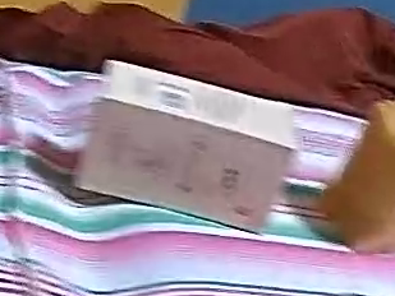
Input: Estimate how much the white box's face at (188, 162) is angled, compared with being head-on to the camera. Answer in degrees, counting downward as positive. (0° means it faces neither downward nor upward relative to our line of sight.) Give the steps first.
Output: Normal (right, down, forward): (-0.01, 0.42, -0.91)
Result: 26
